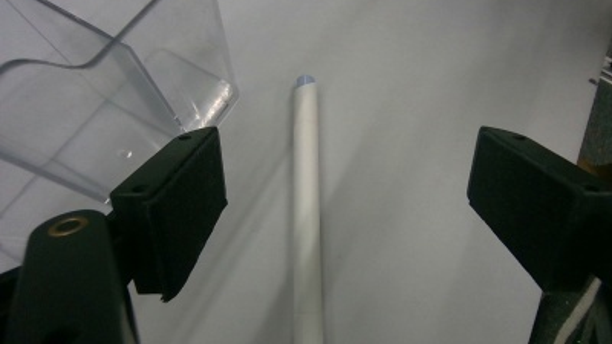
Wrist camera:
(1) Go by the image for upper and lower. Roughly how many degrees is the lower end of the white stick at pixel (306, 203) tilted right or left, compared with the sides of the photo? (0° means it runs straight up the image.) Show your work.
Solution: Ends: lower (306, 343); upper (306, 75)
Result: 0°
